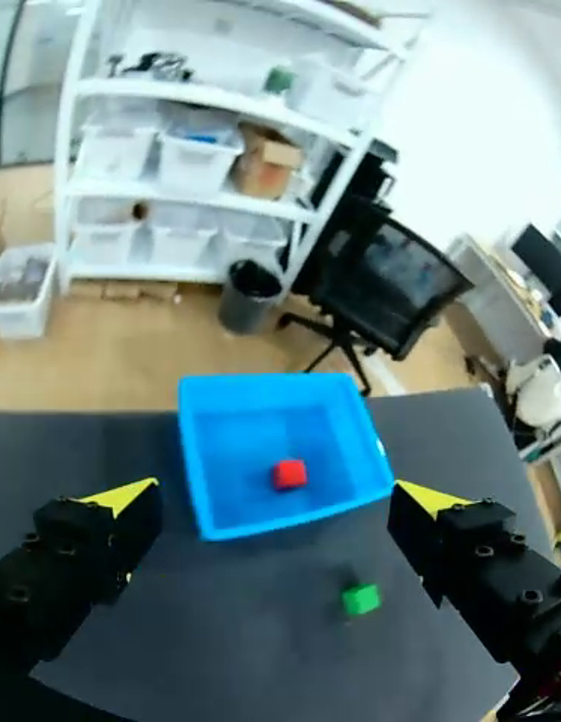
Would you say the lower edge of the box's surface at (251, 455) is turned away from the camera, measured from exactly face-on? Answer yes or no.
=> no
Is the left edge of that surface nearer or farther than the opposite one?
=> nearer
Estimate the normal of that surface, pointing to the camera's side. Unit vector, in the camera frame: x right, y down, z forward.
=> (0.37, -0.57, -0.73)
